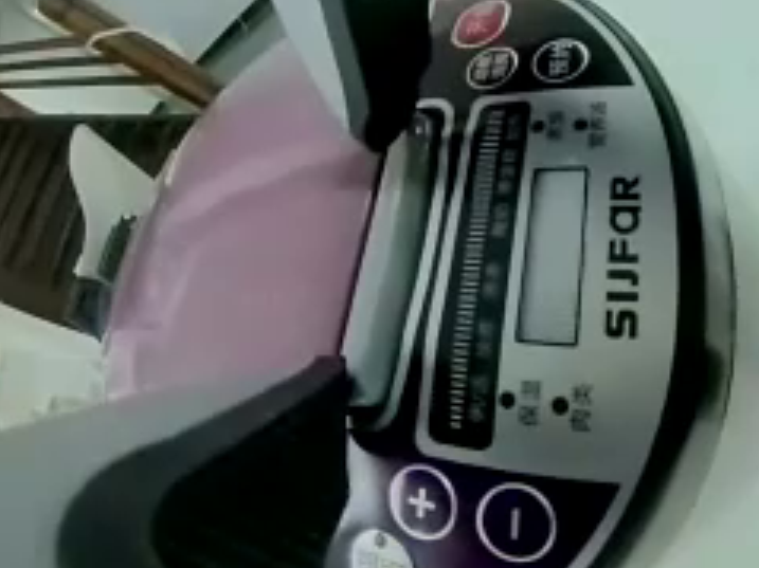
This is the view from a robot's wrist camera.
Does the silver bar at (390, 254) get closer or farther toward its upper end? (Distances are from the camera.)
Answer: Farther.
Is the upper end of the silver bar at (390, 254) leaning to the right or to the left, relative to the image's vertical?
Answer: Right.
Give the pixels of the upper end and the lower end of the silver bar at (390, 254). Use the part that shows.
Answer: (422, 112) and (362, 405)
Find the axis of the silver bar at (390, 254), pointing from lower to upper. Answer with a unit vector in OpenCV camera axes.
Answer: x=0.19, y=-0.97, z=0.15
